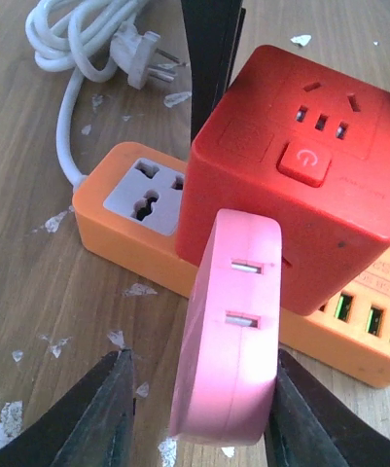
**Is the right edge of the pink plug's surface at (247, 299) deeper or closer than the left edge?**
Deeper.

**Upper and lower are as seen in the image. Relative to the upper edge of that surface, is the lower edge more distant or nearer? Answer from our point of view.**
Nearer.

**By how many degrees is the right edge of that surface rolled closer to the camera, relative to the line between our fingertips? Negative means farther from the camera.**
-5

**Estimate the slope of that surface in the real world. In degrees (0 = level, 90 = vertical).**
3°.

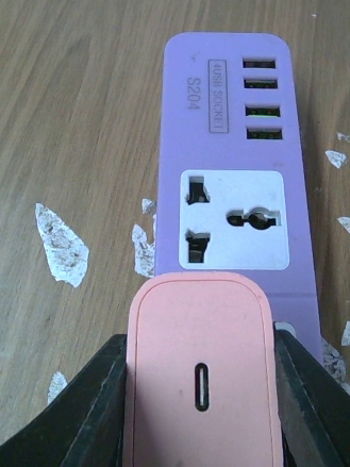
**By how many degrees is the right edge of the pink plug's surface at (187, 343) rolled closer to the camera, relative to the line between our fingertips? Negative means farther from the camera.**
-1

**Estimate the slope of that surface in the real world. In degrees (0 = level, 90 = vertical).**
1°.

